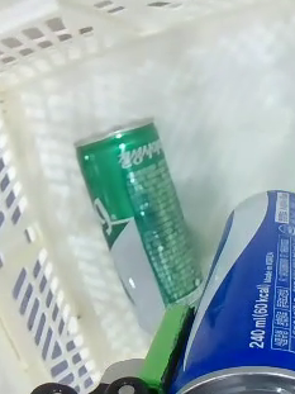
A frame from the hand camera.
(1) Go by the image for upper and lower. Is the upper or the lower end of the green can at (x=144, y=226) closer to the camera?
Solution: the upper end
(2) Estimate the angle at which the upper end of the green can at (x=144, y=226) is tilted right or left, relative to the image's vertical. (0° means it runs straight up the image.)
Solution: 18° left
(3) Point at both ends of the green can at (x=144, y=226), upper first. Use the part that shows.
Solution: (x=113, y=128) and (x=177, y=323)
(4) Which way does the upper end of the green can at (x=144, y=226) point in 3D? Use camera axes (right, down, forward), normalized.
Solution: [-0.29, -0.94, -0.18]
